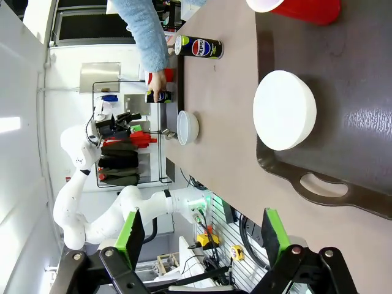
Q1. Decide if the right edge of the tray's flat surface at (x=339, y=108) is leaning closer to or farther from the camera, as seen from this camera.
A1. closer to the camera

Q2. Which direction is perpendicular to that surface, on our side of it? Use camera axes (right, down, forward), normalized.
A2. (-0.93, 0.06, -0.36)

